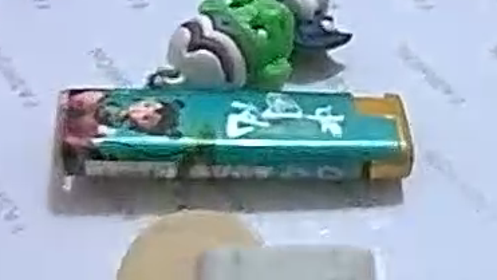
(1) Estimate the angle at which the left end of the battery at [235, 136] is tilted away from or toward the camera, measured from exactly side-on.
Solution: toward by 6°
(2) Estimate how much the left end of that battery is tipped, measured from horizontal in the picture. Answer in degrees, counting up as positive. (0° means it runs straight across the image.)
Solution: 1
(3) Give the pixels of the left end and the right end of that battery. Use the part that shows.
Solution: [56, 133] and [413, 138]
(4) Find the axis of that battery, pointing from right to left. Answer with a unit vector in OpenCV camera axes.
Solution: (-0.99, -0.01, -0.11)
